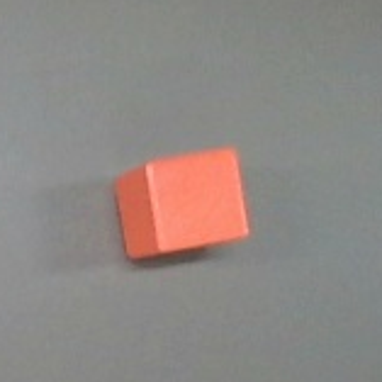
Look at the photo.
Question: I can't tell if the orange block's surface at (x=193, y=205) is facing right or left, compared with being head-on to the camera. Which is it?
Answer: Right.

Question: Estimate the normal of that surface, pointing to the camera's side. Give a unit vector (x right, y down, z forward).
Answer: (0.38, -0.11, -0.92)

